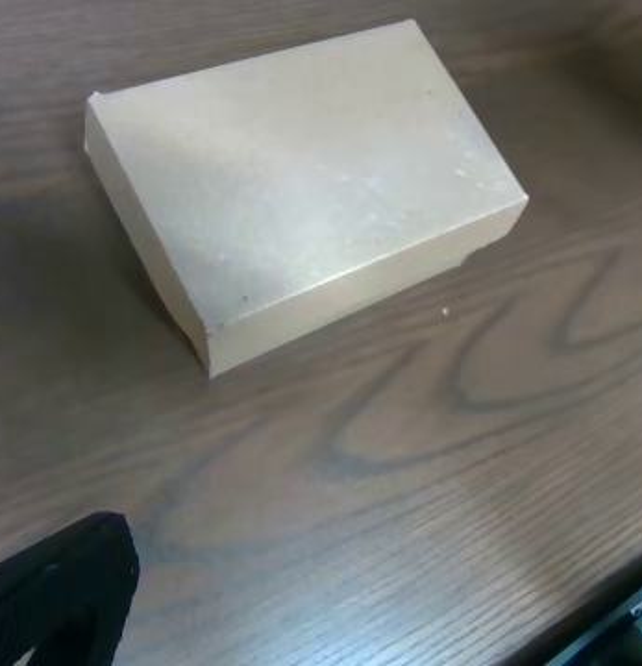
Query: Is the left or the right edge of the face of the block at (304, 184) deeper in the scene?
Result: right
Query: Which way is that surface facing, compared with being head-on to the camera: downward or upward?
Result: up
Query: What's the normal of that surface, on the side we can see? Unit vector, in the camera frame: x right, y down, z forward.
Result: (0.15, -0.32, -0.94)
